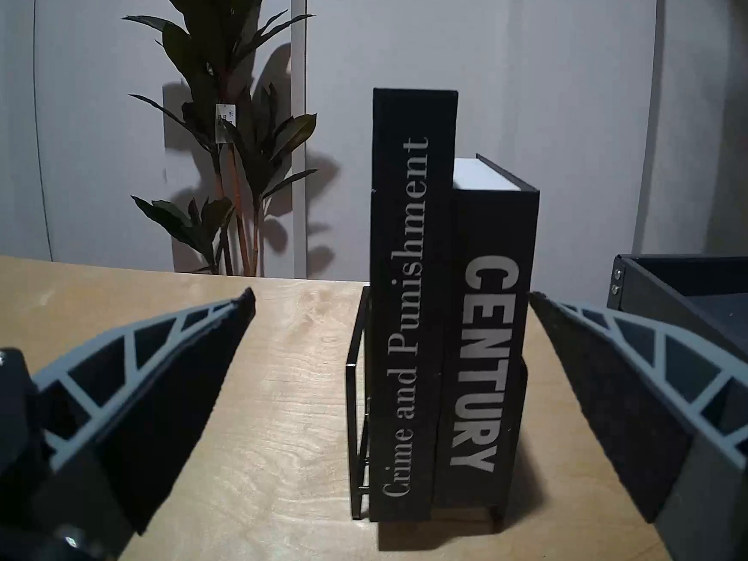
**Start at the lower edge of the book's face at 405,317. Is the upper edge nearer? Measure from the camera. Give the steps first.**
Normal (right, down, forward): (-0.03, 0.41, -0.91)
Result: Yes.

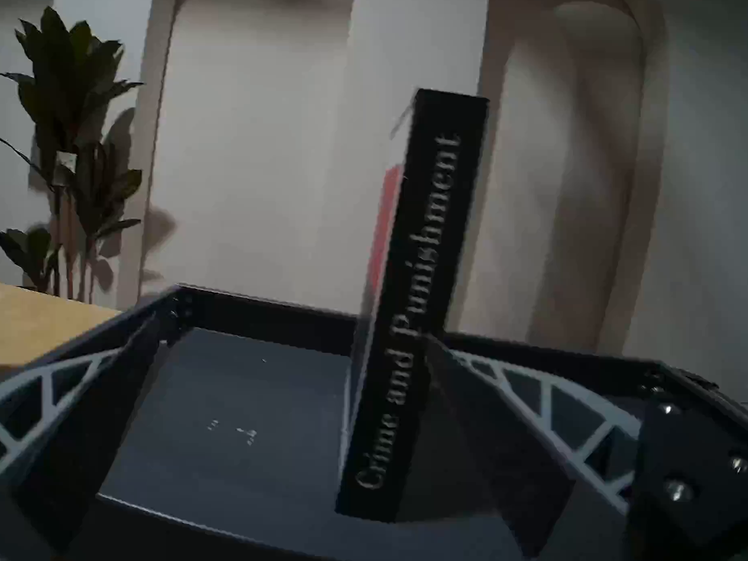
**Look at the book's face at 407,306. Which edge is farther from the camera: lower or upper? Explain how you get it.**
Normal (right, down, forward): (-0.02, 0.21, -0.98)
Result: The lower edge.

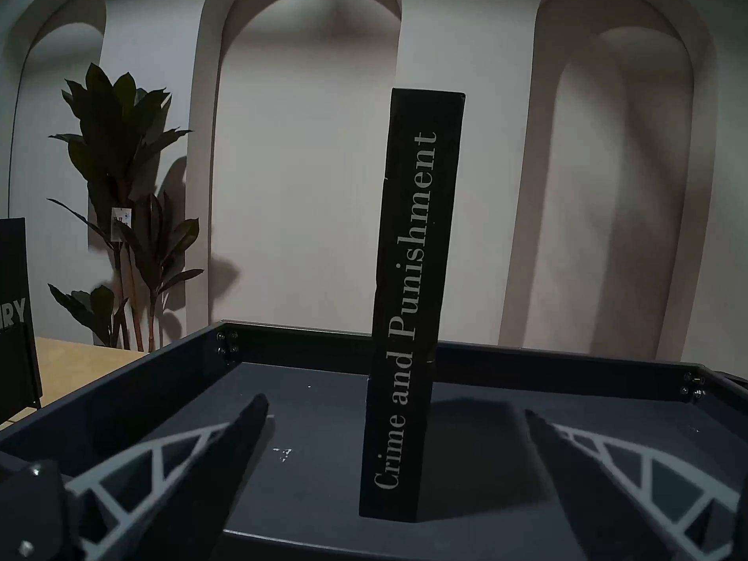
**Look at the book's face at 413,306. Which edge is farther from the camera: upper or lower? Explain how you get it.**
Normal (right, down, forward): (-0.19, 0.12, -0.97)
Result: The lower edge.

